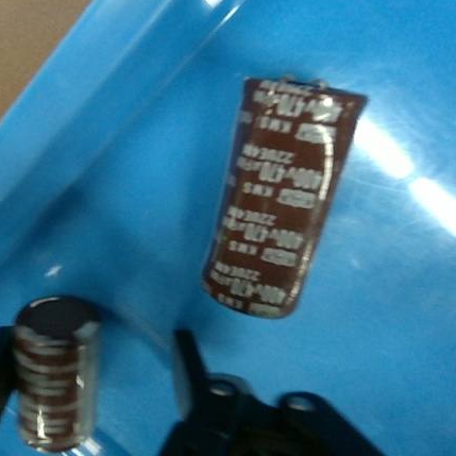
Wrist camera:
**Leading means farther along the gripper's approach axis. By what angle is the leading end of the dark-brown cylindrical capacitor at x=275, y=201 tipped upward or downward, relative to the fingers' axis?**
73 degrees downward

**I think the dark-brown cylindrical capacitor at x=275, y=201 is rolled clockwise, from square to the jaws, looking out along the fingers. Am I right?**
yes

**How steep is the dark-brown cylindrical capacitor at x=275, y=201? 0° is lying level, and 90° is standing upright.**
1 degree

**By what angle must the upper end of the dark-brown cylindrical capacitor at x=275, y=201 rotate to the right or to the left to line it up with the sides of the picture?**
turn it 16 degrees to the left

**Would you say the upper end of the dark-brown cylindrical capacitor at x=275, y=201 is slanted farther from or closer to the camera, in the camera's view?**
closer to the camera

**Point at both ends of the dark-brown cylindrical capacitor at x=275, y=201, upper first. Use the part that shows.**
x=309, y=84 and x=242, y=311

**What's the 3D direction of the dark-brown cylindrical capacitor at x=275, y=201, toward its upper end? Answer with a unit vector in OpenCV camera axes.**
[0.23, -0.90, -0.38]

